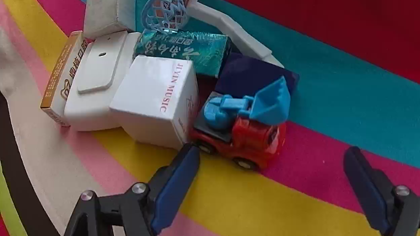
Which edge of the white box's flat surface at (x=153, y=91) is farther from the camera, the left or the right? the left edge
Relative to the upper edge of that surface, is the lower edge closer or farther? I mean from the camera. closer
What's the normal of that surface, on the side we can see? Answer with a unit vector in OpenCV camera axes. x=-0.12, y=-0.46, z=-0.88
